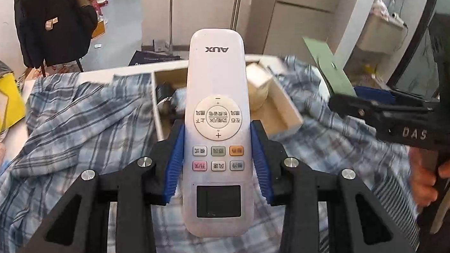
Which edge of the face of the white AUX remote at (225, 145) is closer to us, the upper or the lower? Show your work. Normal (right, down, forward): [0.08, -0.24, -0.97]
Result: The lower edge.
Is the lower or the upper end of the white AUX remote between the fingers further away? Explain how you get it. Ends: upper (214, 29); lower (219, 236)
Axis, lower to upper (right, down, forward): [-0.04, -0.97, 0.23]
Result: The upper end.
